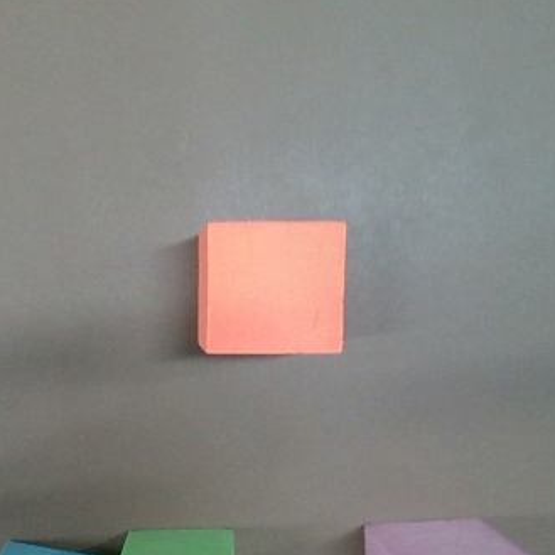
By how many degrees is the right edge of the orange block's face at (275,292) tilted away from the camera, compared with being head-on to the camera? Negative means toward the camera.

8

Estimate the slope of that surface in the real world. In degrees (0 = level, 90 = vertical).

0°.

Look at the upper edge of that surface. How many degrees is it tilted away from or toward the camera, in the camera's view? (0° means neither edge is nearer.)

0°.

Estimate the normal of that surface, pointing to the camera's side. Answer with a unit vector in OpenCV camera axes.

(0.13, -0.02, -0.99)

